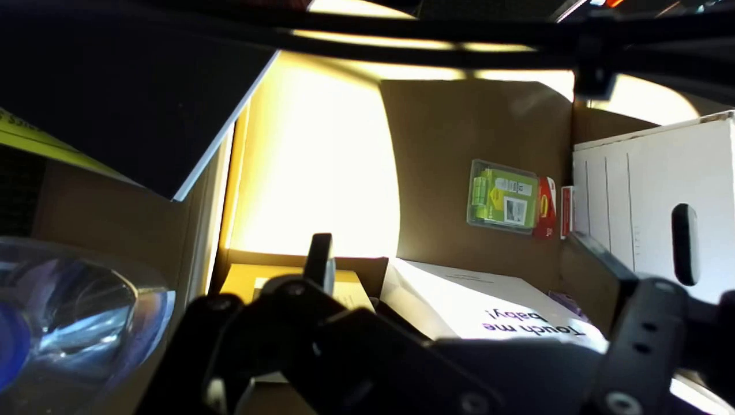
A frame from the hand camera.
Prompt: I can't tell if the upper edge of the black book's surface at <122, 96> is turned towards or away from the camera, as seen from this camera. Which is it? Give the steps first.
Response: Normal (right, down, forward): x=0.28, y=-0.16, z=-0.95
Result: away from the camera

